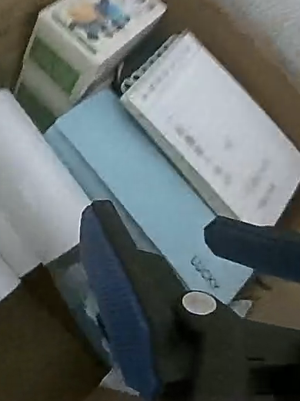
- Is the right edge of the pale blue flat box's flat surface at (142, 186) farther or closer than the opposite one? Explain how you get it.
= Normal (right, down, forward): (0.25, -0.25, -0.93)
Result: Farther.
